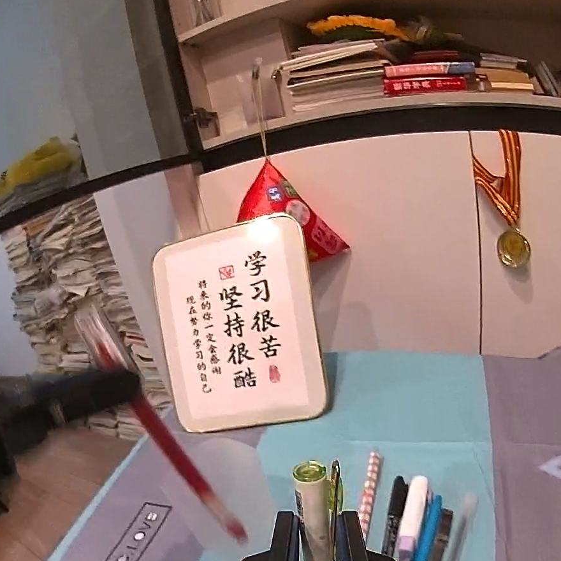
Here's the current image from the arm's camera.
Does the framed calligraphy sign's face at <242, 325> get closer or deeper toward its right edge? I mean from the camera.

closer

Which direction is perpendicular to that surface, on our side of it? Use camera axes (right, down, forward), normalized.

[-0.20, -0.12, -0.97]

